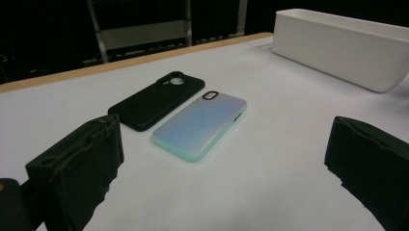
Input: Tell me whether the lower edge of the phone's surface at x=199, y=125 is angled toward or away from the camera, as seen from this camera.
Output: toward the camera
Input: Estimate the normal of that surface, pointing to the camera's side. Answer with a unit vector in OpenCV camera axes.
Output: (0.02, -0.79, -0.61)
